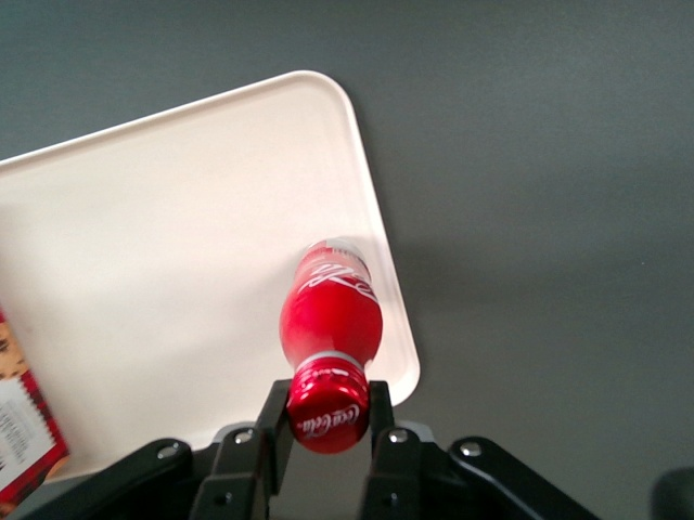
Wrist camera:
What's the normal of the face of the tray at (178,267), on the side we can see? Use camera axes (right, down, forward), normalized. [-0.02, 0.22, -0.97]
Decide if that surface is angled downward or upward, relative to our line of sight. Down.
